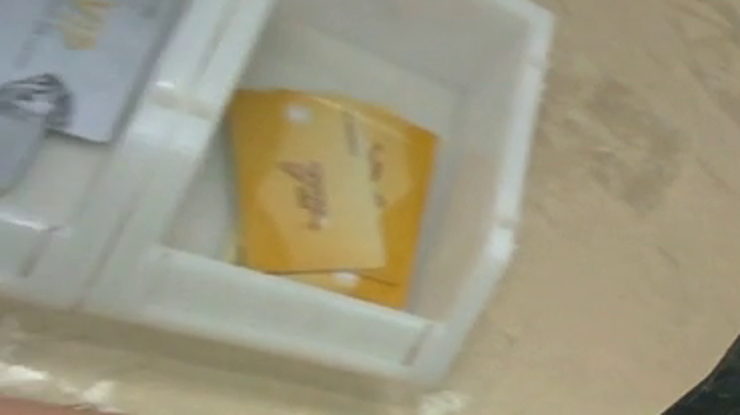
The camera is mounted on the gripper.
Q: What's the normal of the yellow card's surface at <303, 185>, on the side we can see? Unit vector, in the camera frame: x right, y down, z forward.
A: (0.35, -0.42, -0.84)
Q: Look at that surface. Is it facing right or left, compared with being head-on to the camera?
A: Right
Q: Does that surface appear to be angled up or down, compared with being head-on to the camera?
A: Up
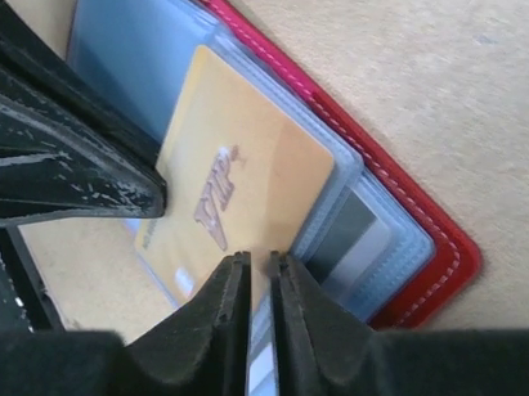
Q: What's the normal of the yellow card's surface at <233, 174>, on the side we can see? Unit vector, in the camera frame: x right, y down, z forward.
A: (-0.65, 0.23, -0.73)
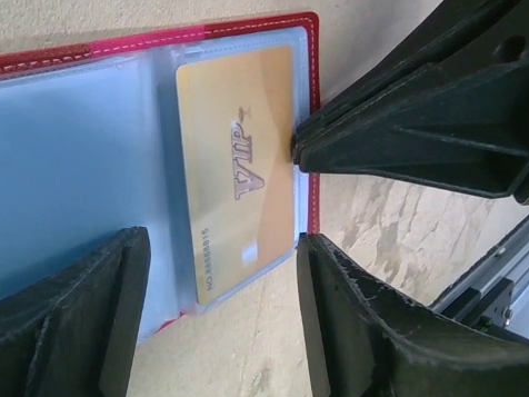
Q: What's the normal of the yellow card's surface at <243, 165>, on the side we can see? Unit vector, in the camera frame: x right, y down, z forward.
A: (0.74, 0.23, -0.63)
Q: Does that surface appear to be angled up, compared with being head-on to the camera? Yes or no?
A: No
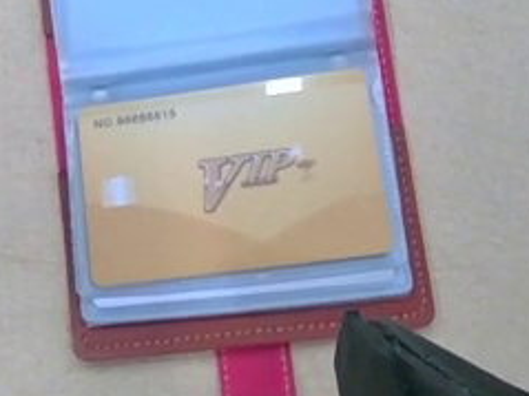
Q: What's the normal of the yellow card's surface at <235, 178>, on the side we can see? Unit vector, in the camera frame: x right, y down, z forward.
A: (-0.04, -0.17, -0.98)
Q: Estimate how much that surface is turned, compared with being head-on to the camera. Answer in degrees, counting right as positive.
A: -4
